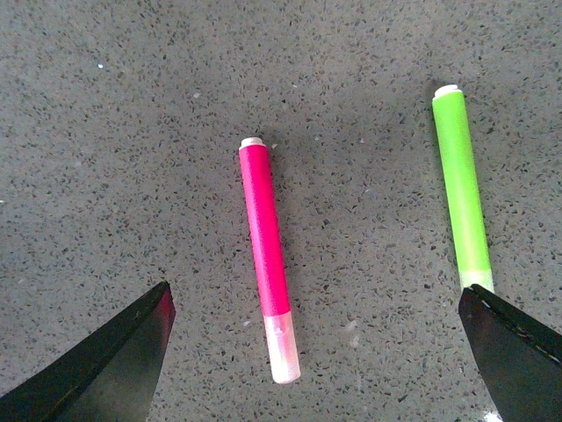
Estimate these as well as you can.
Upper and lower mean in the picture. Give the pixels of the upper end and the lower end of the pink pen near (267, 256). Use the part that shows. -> (250, 138) and (287, 382)
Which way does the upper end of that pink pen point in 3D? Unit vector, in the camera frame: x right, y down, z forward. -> (-0.15, -0.98, 0.09)
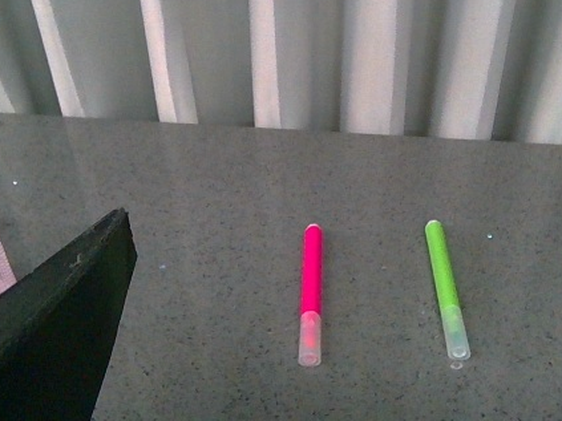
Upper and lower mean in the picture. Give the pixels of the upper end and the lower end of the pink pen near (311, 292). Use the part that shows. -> (314, 223) and (308, 366)
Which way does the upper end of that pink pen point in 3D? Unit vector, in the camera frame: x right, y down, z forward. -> (0.08, -0.66, 0.74)
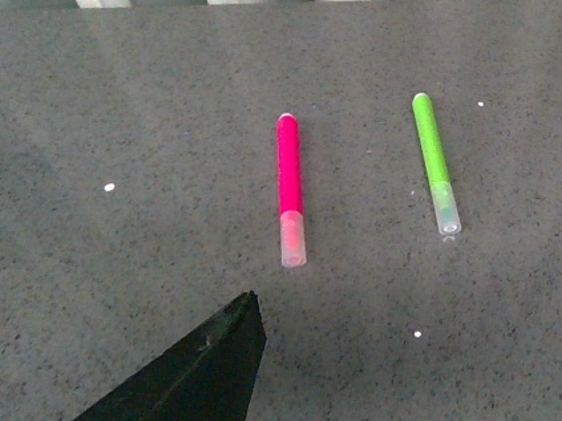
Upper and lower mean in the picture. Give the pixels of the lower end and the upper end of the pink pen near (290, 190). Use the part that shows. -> (294, 267) and (287, 113)
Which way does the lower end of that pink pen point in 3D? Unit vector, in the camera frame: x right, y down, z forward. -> (0.03, 0.79, -0.61)
